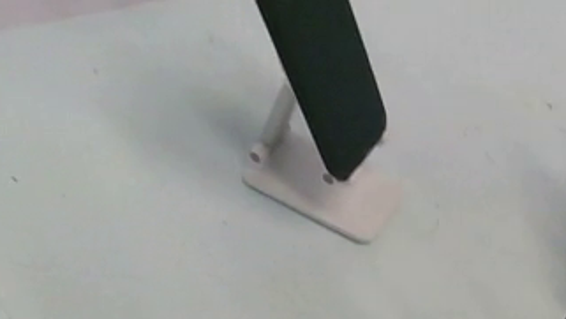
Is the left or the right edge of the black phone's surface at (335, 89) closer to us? left
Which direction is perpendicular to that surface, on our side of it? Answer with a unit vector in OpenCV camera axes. [0.73, -0.02, -0.68]
